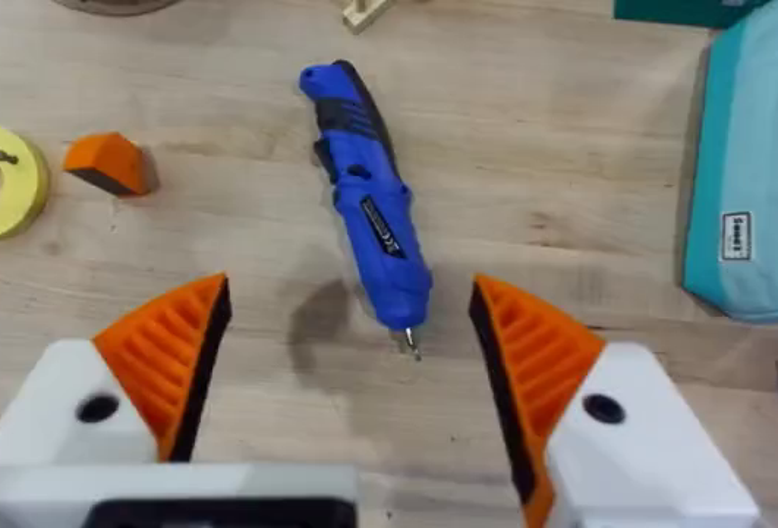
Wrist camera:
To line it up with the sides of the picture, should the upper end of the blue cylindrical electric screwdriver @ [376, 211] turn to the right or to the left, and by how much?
turn it right by 17°
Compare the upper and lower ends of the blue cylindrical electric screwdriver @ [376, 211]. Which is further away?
upper
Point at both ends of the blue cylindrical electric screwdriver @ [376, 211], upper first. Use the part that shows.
[331, 60] and [419, 358]
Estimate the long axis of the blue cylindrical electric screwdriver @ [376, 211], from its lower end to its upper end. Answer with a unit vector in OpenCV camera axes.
[-0.28, -0.95, 0.10]
